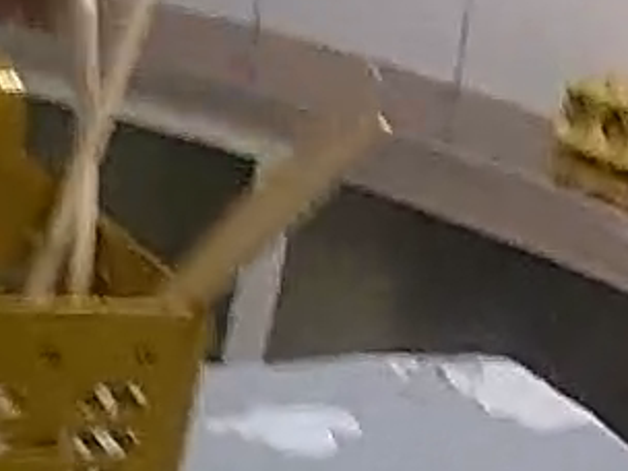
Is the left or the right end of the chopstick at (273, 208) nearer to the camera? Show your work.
Ends: right (377, 109); left (167, 305)
Axis, left to right (right, down, forward): [0.72, -0.62, -0.32]
Result: The right end.
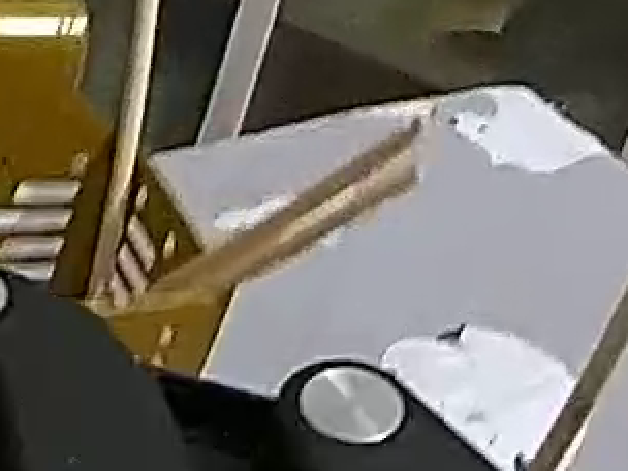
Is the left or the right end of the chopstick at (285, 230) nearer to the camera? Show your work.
Ends: right (438, 135); left (126, 318)
Axis, left to right (right, down, forward): [0.82, -0.46, -0.34]
Result: The right end.
